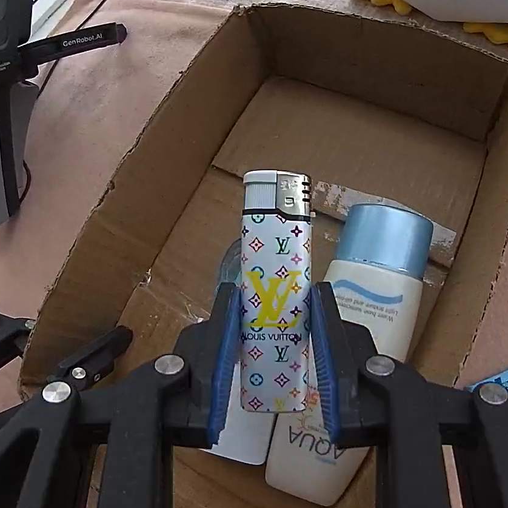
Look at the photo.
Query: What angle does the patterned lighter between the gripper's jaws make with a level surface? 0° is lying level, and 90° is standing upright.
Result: 11 degrees
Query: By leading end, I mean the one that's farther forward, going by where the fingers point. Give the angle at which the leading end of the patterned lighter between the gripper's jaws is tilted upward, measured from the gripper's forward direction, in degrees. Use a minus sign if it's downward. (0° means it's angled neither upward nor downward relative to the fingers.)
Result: 64
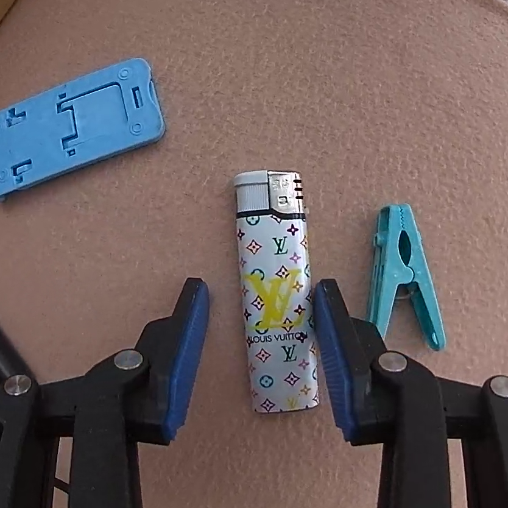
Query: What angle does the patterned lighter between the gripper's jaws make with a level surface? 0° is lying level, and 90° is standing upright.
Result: 3 degrees
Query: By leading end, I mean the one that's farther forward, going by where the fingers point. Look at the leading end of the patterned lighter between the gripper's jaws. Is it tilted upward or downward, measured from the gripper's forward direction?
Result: up
